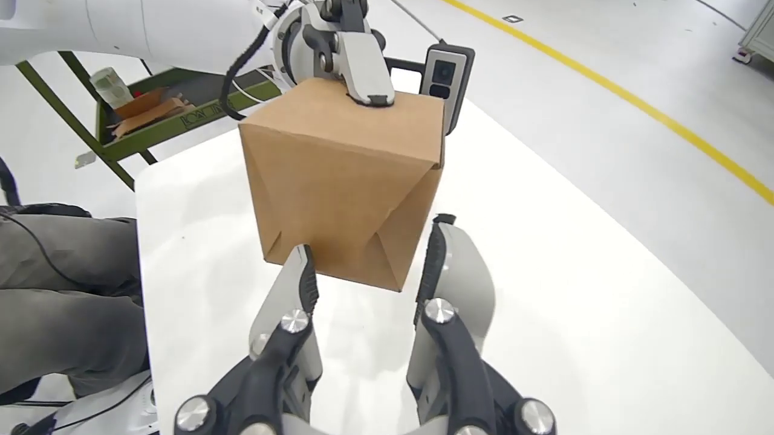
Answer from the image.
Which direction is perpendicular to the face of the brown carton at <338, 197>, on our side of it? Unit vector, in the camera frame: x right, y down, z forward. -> x=-0.13, y=0.50, z=-0.85
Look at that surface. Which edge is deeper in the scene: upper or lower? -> Lower.
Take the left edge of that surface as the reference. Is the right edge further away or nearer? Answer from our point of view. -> Nearer.
